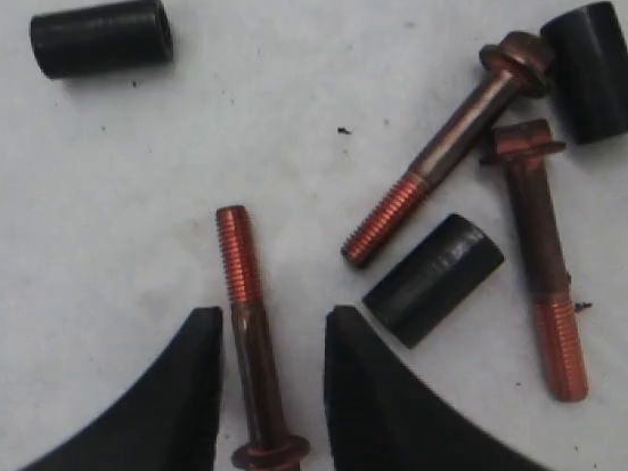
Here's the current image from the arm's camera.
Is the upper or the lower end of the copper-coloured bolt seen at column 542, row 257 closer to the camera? Upper.
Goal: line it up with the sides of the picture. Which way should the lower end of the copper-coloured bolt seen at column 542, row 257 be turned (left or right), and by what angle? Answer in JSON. {"turn": "left", "degrees": 12}
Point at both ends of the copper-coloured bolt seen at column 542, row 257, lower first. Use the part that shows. column 573, row 400 and column 513, row 125
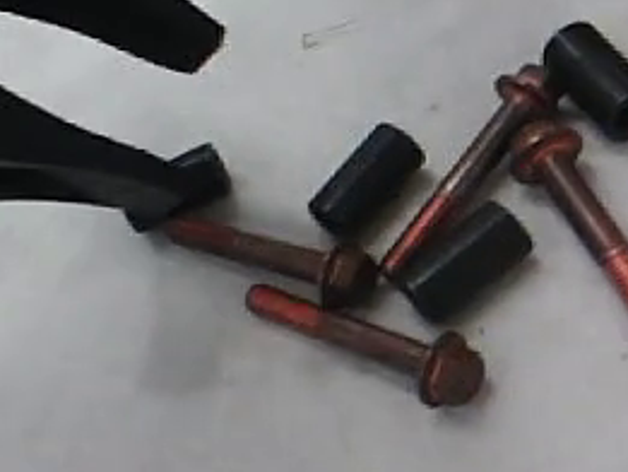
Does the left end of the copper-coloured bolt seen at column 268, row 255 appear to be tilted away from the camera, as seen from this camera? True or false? True.
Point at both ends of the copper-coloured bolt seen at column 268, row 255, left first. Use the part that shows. column 163, row 223 and column 375, row 287
